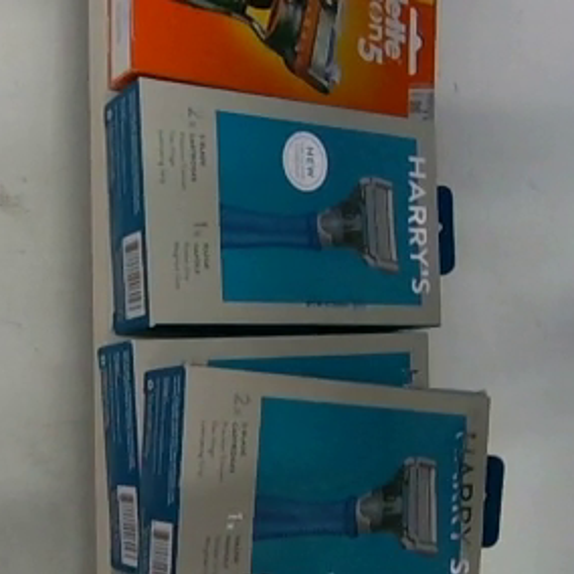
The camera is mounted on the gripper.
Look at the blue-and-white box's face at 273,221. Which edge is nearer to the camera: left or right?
left
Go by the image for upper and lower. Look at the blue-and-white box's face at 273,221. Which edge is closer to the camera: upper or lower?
lower
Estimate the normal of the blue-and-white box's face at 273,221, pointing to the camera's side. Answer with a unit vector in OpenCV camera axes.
[0.64, -0.16, -0.75]
